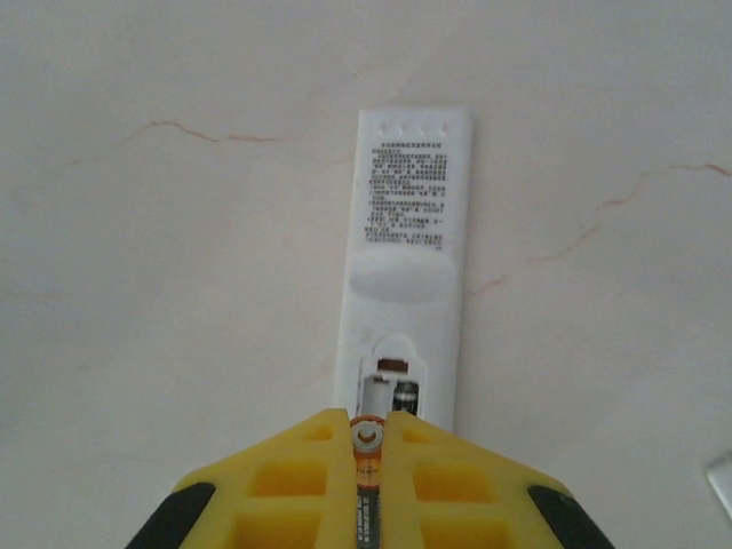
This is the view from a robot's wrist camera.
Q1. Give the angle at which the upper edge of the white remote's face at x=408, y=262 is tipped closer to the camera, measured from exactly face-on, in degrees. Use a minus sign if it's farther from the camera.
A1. -9

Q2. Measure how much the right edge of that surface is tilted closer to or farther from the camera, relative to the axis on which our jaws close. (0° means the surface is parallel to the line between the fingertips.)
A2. Closer by 12°.

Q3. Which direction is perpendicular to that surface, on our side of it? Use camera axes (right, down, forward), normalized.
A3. [-0.20, -0.14, -0.97]

